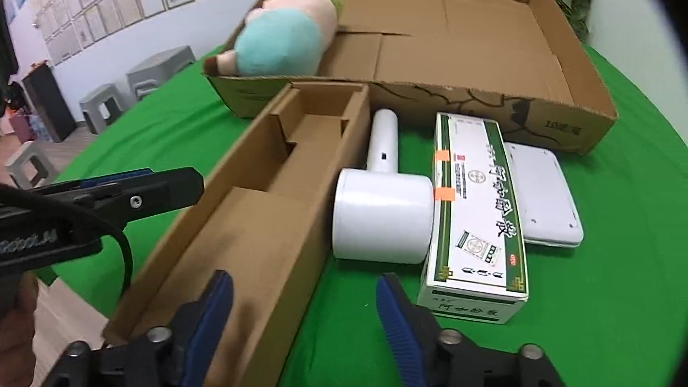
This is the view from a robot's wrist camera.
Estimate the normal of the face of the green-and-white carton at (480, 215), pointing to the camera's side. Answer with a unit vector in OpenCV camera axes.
[-0.09, -0.70, -0.71]
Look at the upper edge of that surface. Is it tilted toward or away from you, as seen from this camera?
Away.
